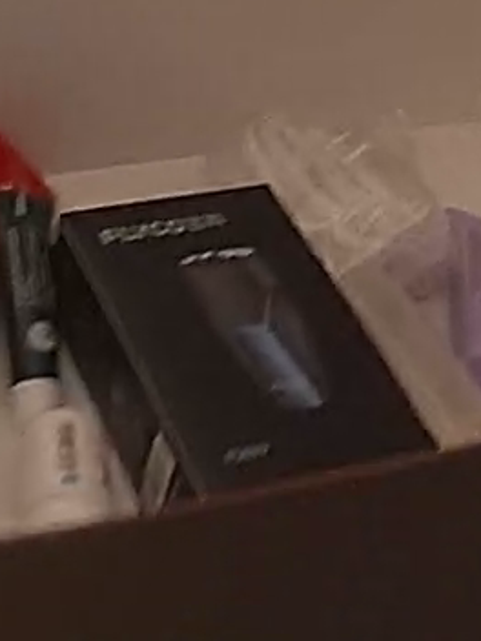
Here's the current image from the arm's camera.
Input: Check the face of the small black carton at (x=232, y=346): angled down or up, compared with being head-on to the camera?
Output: Up.
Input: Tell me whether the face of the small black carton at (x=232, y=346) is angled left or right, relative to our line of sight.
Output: Right.
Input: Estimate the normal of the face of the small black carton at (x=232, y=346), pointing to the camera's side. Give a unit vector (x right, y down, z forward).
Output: (0.21, -0.71, -0.67)
